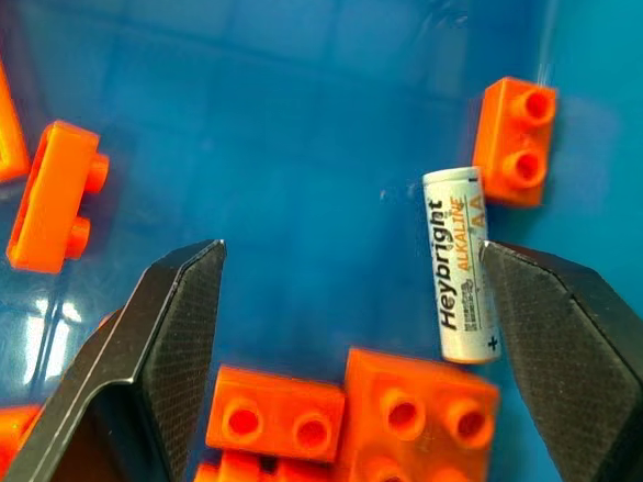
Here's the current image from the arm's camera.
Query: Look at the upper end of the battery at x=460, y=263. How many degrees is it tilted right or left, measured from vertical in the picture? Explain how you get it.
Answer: Ends: upper x=450, y=168; lower x=469, y=362
Result: 6° left
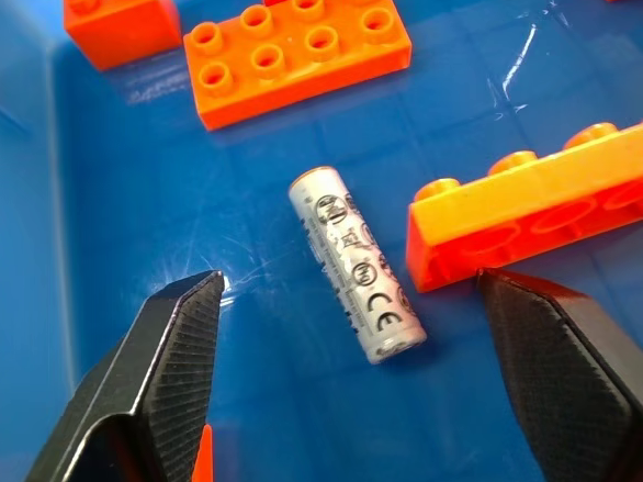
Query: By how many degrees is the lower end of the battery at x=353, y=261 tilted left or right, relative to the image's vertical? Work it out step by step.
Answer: Ends: lower x=401, y=352; upper x=306, y=173
Result: 28° right
